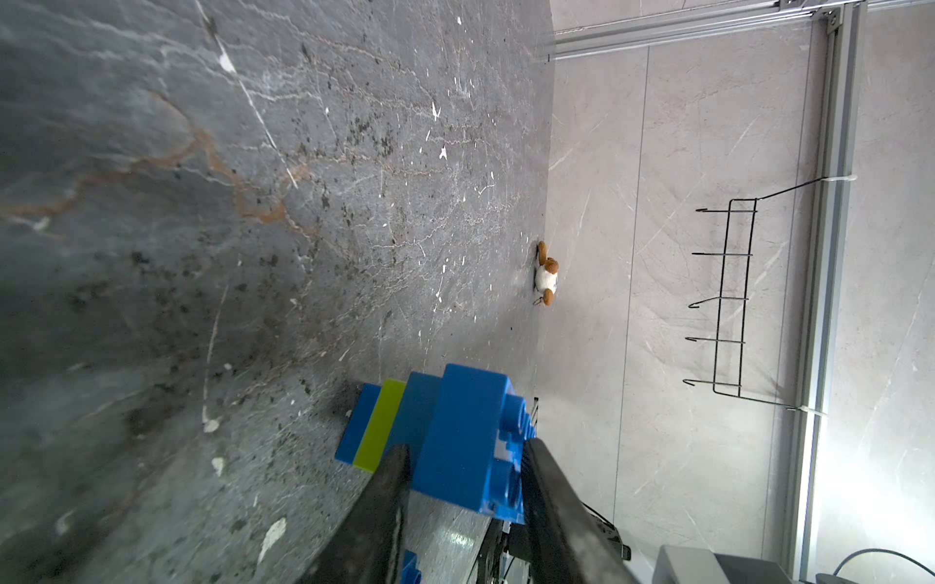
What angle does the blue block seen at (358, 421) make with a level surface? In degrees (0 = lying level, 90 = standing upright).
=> 3°
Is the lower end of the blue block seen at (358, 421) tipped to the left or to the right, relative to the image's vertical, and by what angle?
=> Left by 22°
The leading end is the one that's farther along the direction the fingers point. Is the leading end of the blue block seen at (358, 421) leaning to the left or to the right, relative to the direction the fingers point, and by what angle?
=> Right by 20°
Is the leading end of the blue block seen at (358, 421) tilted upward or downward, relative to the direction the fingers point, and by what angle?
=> Up by 34°
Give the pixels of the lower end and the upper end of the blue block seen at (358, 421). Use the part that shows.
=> (342, 461) and (373, 384)
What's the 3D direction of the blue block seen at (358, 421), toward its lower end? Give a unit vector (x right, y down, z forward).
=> (-0.29, 0.86, -0.43)
